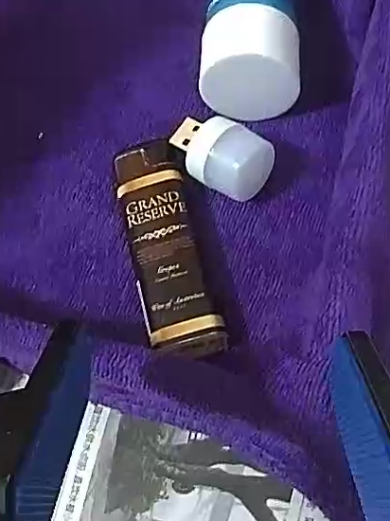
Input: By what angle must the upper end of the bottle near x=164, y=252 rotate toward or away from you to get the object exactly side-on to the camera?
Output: turn it 31 deg toward me
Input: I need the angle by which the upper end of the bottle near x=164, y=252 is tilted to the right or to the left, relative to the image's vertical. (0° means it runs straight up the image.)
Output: 15 deg to the left
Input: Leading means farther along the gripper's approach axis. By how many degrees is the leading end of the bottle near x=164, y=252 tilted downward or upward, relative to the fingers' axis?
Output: 39 deg upward
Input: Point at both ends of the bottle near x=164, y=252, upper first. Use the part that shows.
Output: x=137, y=145 and x=193, y=359
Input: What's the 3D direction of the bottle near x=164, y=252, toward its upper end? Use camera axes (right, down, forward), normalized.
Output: (-0.25, -0.84, 0.48)
